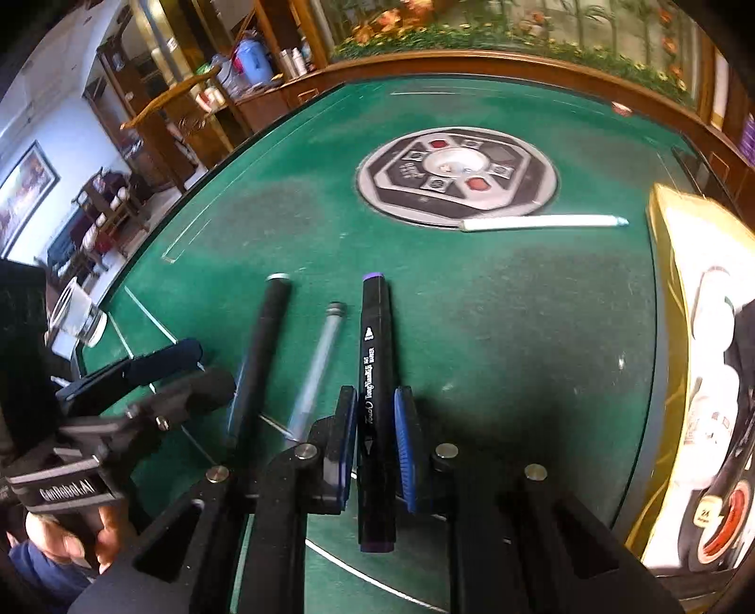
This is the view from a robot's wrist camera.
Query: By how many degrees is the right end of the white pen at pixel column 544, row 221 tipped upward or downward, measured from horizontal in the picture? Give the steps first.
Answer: Ends: right column 628, row 222; left column 458, row 227
Result: 2° up.
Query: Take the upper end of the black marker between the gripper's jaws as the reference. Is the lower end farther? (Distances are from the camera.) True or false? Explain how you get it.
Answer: Ends: lower column 376, row 553; upper column 378, row 273
Axis, upper to lower (right, down, forward): [-0.01, 0.73, -0.69]
Result: False.
